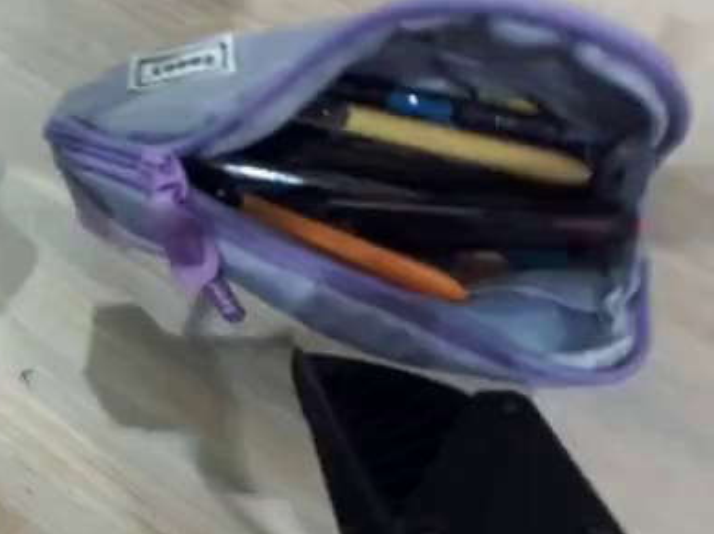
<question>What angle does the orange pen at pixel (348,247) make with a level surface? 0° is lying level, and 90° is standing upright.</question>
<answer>4 degrees</answer>
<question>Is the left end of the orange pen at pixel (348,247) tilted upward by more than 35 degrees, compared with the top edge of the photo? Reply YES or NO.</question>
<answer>NO</answer>
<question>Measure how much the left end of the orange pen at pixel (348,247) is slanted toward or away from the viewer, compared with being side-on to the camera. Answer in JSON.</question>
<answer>{"direction": "away", "degrees": 3}</answer>
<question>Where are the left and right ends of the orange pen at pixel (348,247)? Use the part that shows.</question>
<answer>(239,202) and (467,297)</answer>
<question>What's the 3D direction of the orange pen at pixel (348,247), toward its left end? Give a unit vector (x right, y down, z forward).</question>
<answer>(-0.91, -0.41, 0.04)</answer>
